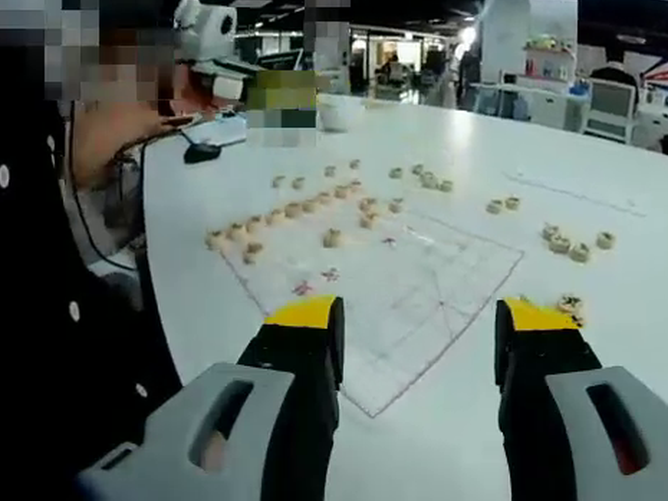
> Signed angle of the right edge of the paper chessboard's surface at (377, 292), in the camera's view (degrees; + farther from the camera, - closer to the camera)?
-3
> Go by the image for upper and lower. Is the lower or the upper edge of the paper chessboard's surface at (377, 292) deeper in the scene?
The upper edge.
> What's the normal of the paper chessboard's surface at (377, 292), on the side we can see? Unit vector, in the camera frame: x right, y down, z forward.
(-0.09, -0.81, -0.57)
